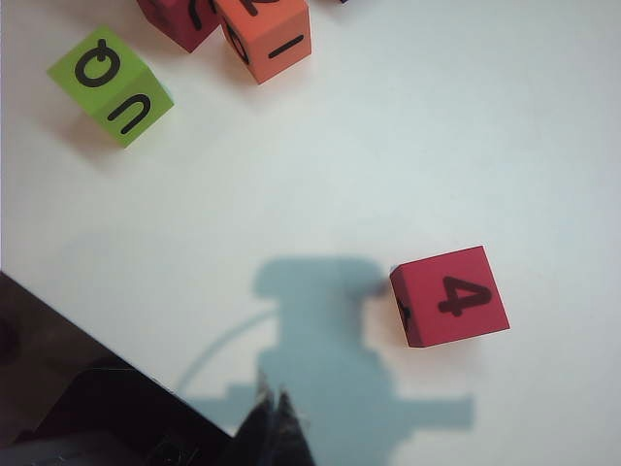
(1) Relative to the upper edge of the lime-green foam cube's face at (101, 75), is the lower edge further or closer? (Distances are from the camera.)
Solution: Closer.
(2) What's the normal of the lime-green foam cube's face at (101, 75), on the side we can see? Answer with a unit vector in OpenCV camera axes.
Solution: [-0.03, -0.23, -0.97]
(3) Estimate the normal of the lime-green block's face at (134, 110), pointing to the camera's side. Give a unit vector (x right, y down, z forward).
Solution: [0.72, 0.67, -0.20]
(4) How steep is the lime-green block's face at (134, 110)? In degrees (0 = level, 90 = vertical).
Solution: 90 degrees.
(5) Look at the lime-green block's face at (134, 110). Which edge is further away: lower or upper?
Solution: The lower edge.
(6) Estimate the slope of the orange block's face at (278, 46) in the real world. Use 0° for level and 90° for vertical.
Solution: 89 degrees.
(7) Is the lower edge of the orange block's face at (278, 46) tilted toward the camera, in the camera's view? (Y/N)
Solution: N
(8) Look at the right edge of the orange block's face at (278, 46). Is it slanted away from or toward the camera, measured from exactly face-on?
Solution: Away from the camera.
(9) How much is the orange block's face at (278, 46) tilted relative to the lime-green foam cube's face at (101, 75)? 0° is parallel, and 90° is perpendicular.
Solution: 90 degrees.
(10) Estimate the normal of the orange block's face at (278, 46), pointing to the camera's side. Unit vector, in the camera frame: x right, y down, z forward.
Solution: [0.52, 0.83, -0.21]
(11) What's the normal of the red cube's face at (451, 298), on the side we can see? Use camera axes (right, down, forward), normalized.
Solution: [-0.04, -0.25, -0.97]
